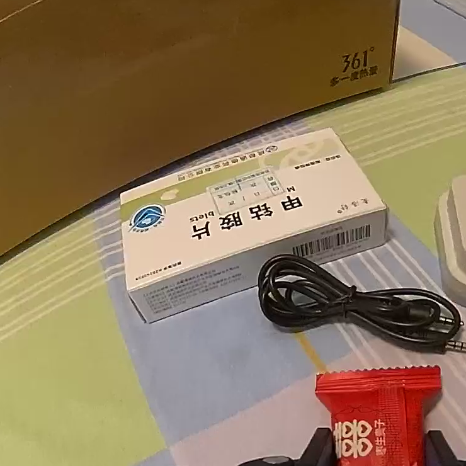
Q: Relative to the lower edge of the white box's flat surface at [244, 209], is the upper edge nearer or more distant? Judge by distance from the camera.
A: More distant
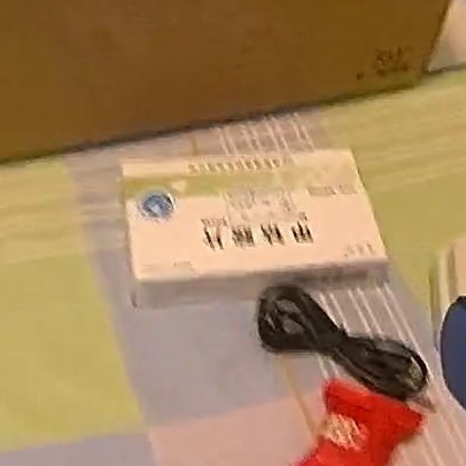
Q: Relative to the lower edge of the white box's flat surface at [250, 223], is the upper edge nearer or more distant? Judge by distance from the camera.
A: More distant
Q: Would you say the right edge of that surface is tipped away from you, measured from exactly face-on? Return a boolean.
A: True
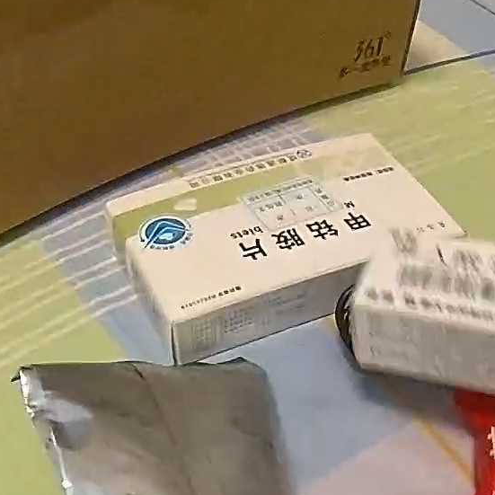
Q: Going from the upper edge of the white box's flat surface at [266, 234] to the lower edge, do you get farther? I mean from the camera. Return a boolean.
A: False
